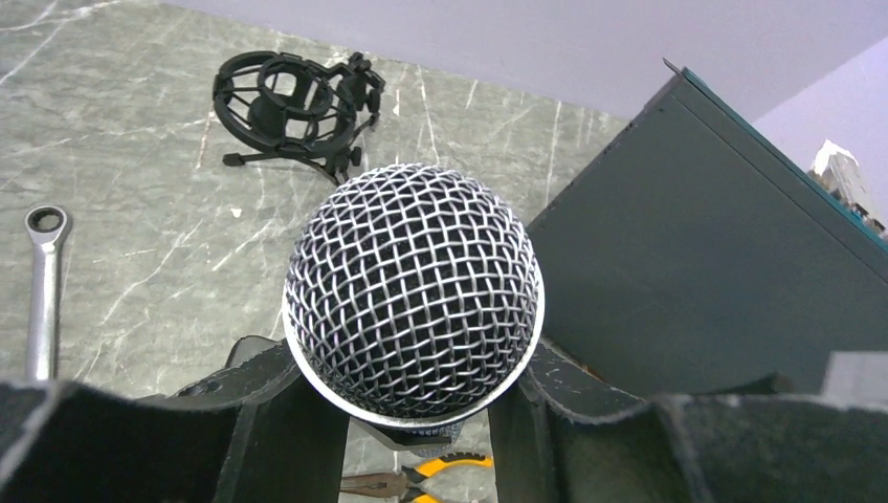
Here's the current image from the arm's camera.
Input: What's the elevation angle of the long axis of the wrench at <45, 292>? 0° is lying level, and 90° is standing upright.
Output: 1 degree.
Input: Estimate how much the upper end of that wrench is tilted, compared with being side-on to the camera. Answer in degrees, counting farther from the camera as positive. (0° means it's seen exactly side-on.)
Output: 17
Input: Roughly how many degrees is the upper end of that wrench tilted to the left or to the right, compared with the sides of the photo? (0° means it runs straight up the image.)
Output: 3 degrees right.
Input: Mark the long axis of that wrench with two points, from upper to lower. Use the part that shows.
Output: <50, 205> and <40, 381>
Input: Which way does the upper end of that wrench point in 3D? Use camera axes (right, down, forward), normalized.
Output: (-0.20, -0.94, 0.29)
